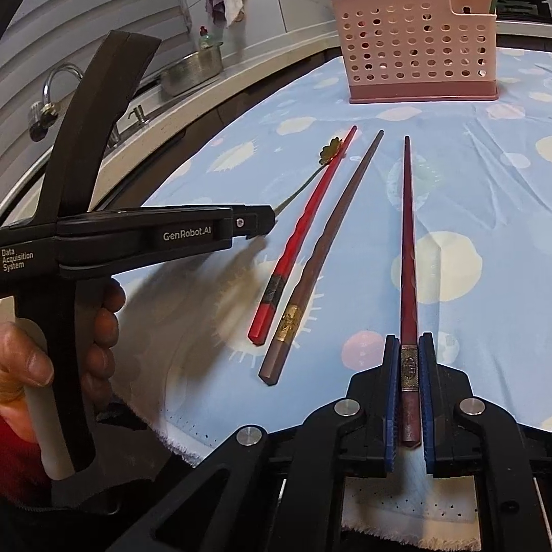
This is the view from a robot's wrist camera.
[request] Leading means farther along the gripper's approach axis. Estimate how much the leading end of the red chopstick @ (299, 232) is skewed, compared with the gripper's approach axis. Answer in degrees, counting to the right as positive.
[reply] 5
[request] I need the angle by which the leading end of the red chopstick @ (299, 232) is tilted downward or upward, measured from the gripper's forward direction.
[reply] 33 degrees upward
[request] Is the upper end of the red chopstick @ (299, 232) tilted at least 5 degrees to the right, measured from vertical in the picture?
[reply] Yes
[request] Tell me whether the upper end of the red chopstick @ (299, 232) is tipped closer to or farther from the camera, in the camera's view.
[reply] Farther from the camera
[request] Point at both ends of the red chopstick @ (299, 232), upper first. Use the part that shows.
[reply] (355, 126) and (253, 344)
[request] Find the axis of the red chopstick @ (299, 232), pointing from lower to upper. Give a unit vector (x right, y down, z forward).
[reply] [0.34, -0.75, 0.57]
